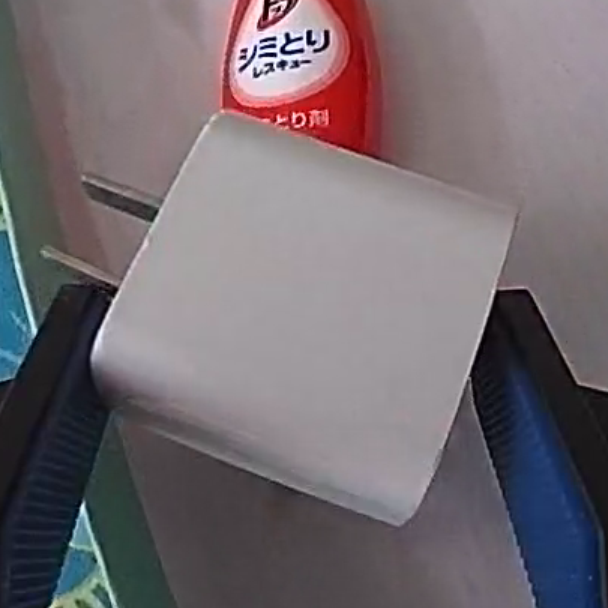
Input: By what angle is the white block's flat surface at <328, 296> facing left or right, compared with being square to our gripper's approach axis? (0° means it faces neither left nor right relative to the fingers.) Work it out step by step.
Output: Normal (right, down, forward): (0.04, -0.26, -0.96)
Fingers: (-0.03, -0.50, 0.87)
Result: right by 1°
